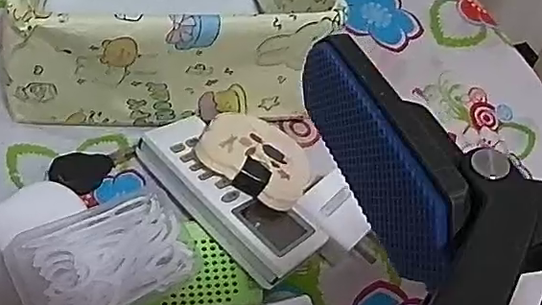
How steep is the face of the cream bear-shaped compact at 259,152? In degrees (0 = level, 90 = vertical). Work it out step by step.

Normal (right, down, forward): [0.50, -0.74, -0.45]
Up: [0.25, -0.57, -0.78]
Result: 26 degrees

